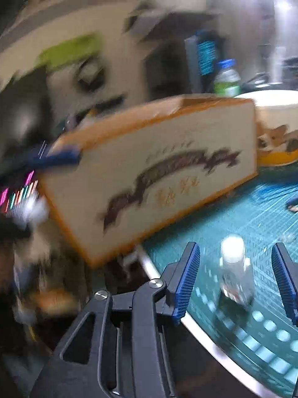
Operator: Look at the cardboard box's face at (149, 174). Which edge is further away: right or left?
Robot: the right edge
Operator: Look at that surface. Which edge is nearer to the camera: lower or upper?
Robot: the upper edge
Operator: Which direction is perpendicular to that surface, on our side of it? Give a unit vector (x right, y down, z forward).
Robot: x=0.36, y=0.40, z=-0.84
